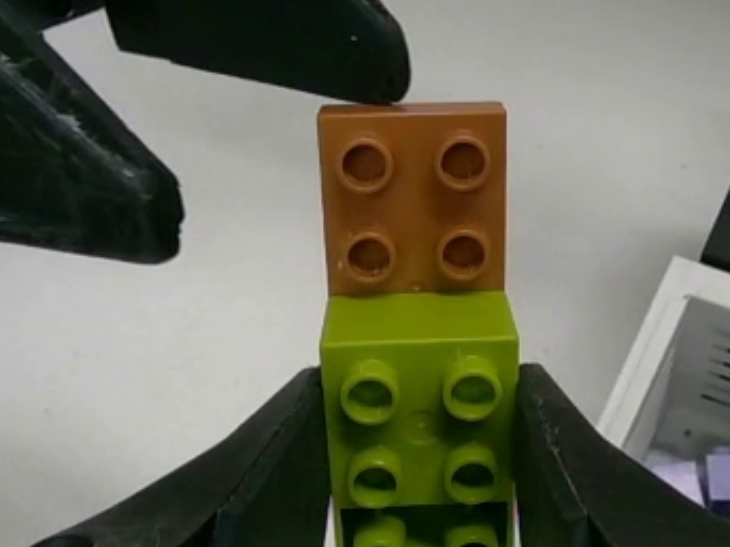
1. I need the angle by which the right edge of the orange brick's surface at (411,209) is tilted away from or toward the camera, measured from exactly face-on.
0 deg
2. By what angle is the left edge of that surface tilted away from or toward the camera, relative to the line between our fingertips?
toward by 3 deg
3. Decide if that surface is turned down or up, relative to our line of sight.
down
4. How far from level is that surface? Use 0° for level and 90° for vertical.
48 deg
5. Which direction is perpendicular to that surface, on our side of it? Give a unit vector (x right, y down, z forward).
(-0.06, 0.27, -0.96)
